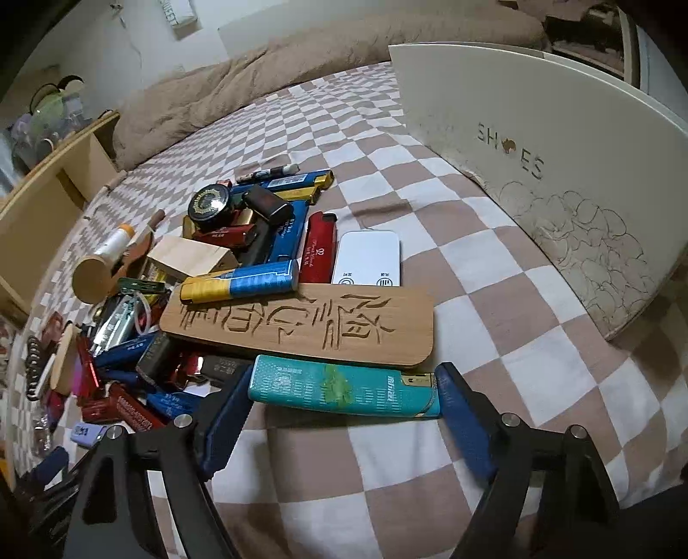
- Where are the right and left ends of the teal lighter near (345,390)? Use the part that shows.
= (441,398) and (250,374)
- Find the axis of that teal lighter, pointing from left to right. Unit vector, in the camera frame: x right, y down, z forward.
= x=0.99, y=0.12, z=-0.04
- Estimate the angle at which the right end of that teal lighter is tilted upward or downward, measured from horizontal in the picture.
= 7° down.
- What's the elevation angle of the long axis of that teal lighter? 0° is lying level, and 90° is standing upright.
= 16°.
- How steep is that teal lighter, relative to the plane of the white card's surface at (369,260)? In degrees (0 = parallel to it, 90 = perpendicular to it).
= 13°.
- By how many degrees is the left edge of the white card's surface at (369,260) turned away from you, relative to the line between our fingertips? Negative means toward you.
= 10
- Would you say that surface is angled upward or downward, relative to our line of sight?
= Up.
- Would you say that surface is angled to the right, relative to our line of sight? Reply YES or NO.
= NO
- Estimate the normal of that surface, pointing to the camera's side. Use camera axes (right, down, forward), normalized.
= x=-0.18, y=-0.62, z=-0.77
